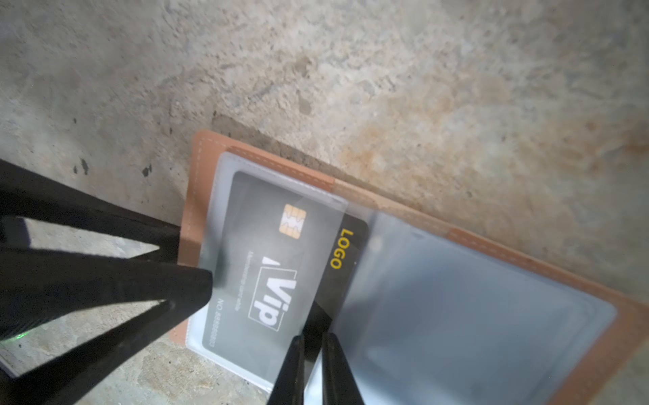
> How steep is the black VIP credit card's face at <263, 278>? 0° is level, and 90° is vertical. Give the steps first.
Normal (right, down, forward): x=-0.20, y=0.13, z=-0.97
Up: x=-0.25, y=0.14, z=-0.96
Result: 3°.
